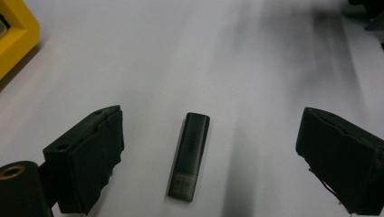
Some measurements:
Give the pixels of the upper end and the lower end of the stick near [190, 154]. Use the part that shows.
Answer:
[199, 114] and [179, 199]
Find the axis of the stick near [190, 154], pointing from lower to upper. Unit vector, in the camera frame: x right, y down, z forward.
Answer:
(0.22, -0.84, 0.50)
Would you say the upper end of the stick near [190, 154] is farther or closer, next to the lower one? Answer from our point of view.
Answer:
farther
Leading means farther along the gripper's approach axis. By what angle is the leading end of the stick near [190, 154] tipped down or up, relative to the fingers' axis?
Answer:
up by 42 deg
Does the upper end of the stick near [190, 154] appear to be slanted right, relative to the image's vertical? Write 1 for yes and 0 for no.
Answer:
1
